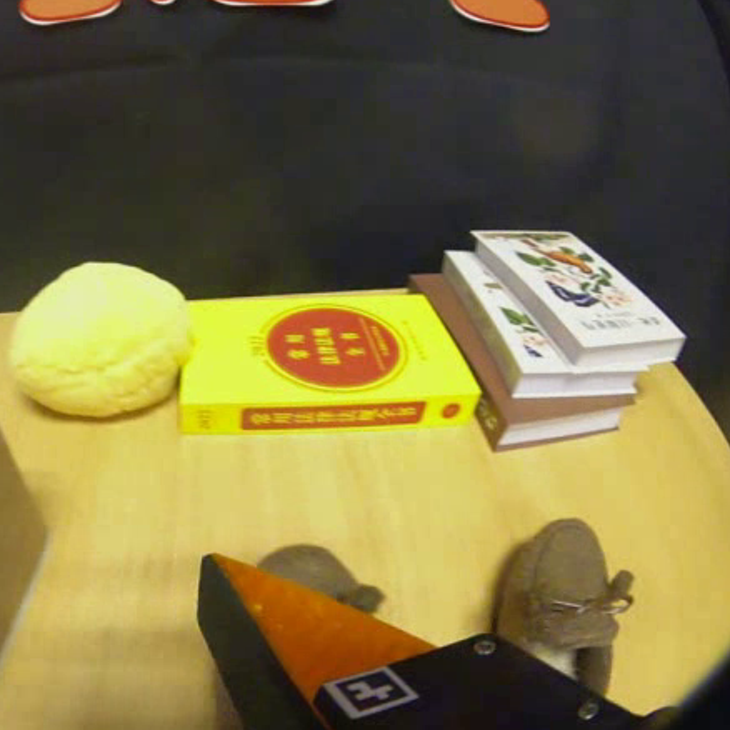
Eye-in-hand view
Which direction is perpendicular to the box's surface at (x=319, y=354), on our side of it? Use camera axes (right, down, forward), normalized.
x=0.14, y=-0.77, z=-0.62
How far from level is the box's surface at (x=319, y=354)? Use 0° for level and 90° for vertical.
3°
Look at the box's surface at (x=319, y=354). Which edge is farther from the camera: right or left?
Right
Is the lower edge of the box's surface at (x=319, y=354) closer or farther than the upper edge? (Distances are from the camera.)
Closer
